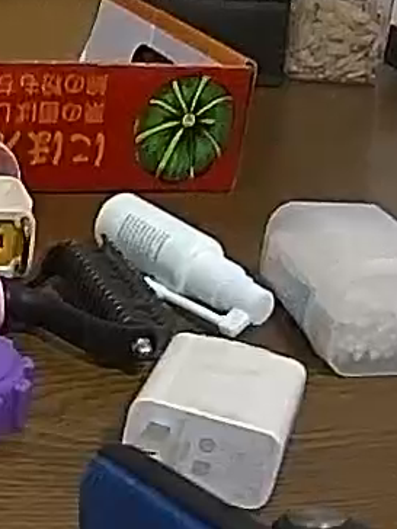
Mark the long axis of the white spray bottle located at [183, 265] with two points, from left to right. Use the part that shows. [102, 205] and [262, 326]
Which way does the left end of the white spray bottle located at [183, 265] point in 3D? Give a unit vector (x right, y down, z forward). [-0.68, -0.50, 0.54]
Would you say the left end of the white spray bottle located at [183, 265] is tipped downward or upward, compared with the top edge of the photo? up
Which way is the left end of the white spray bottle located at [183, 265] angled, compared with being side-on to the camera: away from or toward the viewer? away
